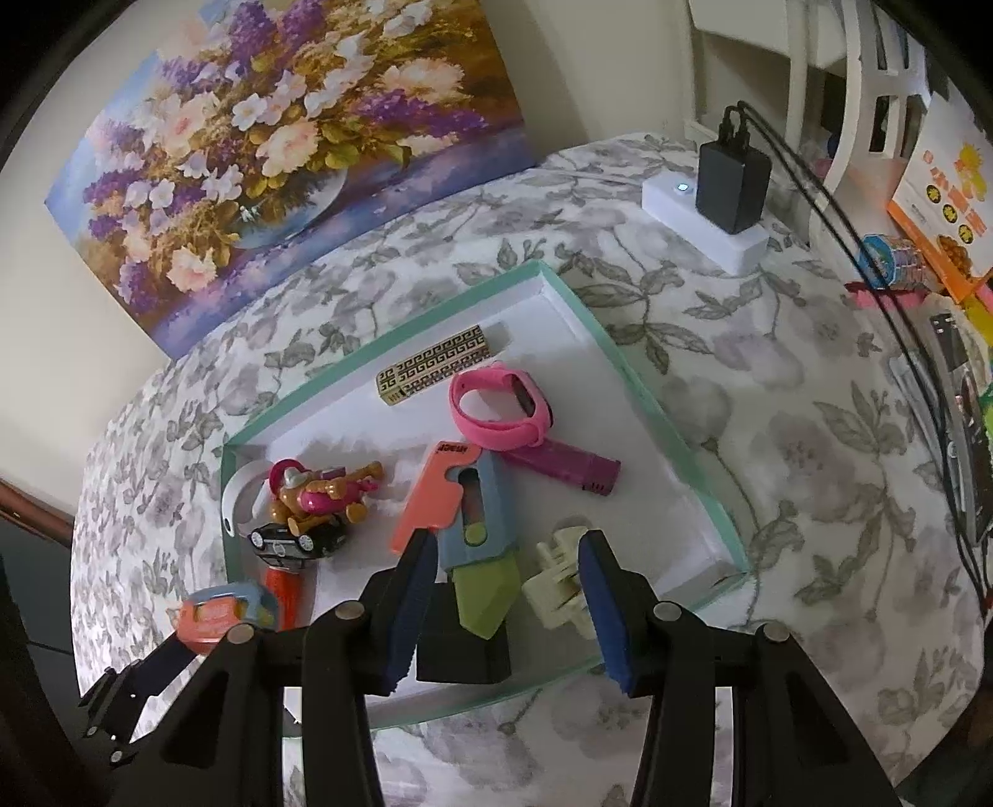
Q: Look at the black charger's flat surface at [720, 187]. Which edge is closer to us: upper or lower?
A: The upper edge
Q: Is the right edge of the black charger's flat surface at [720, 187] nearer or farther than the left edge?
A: Nearer
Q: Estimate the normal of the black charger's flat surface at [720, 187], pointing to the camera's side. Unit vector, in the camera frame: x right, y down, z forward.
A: (-0.82, 0.58, -0.03)
